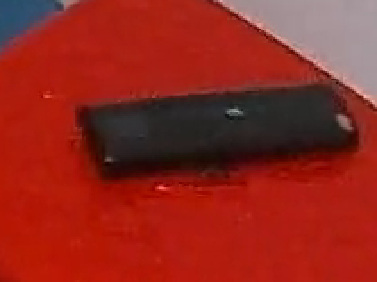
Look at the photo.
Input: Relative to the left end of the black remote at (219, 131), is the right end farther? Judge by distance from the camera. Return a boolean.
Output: True
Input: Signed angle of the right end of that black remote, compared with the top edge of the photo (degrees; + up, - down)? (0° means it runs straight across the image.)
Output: 7
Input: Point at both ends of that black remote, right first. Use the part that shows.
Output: (355, 115) and (80, 147)
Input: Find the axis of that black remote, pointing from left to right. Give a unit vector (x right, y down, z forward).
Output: (0.88, -0.11, 0.46)
